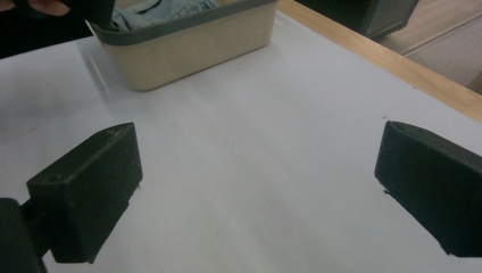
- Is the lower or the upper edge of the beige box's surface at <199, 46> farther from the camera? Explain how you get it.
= Normal (right, down, forward): x=0.58, y=0.69, z=-0.44
Result: Lower
